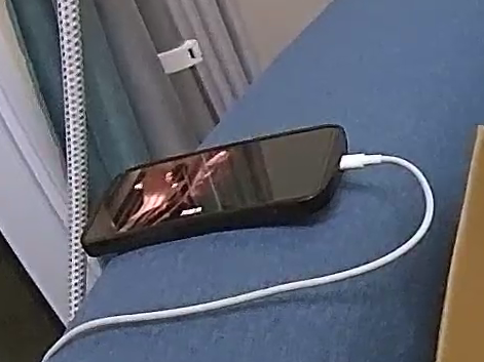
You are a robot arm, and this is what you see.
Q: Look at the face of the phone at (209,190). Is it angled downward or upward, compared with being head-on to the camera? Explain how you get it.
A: Normal (right, down, forward): x=-0.35, y=-0.80, z=-0.50
Result: up
